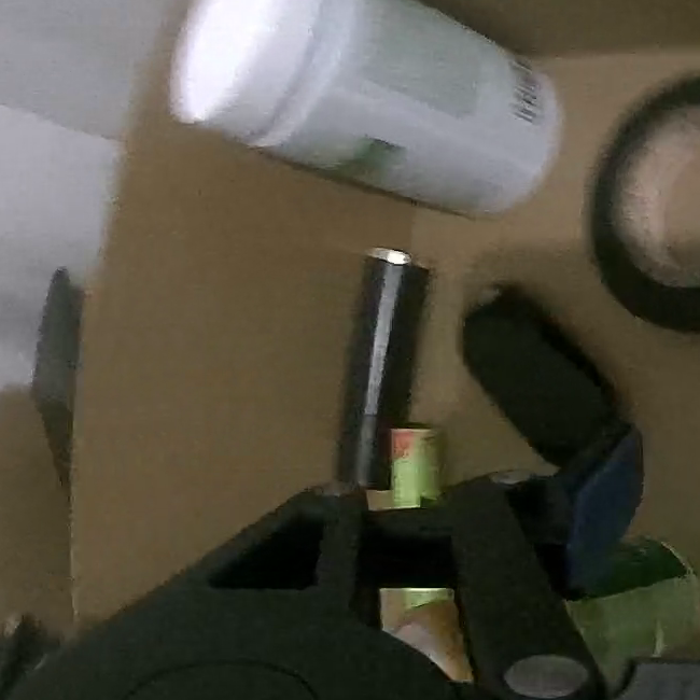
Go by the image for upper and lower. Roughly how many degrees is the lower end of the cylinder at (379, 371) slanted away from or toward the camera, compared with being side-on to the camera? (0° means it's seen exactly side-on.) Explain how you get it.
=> Ends: lower (361, 490); upper (404, 252)
Axis, upper to lower (right, down, forward): x=-0.20, y=0.97, z=0.09
Result: 6 degrees away from the camera
